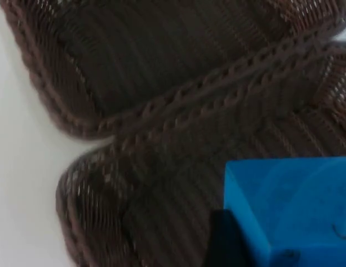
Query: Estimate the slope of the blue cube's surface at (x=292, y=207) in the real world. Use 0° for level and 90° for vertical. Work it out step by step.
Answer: Normal (right, down, forward): x=-0.09, y=-0.90, z=-0.42
Up: x=0.07, y=-0.35, z=-0.94
Result: 46 deg.
